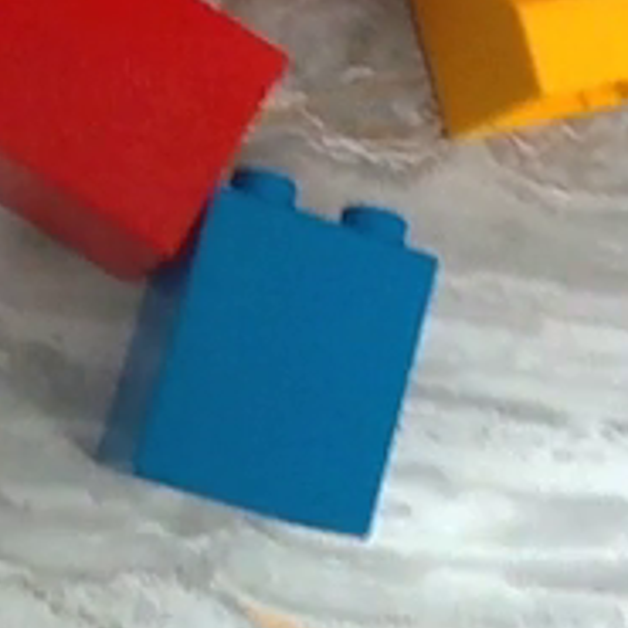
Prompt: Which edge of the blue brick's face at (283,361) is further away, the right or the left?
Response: right

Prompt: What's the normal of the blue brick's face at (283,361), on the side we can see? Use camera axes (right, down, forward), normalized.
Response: (0.31, -0.09, -0.95)

